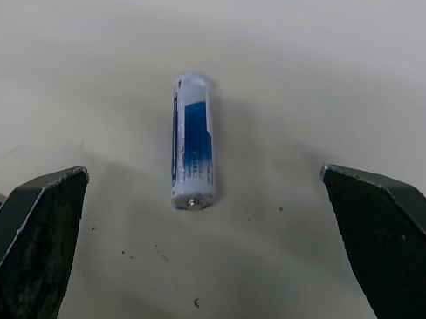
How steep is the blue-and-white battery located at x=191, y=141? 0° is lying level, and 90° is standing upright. 2°
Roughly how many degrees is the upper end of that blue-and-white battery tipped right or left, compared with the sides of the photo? 1° left
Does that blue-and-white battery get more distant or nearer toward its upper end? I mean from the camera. more distant
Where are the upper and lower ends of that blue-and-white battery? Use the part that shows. x=190, y=72 and x=193, y=209
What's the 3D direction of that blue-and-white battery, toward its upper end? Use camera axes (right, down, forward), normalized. x=-0.05, y=-0.84, z=0.54
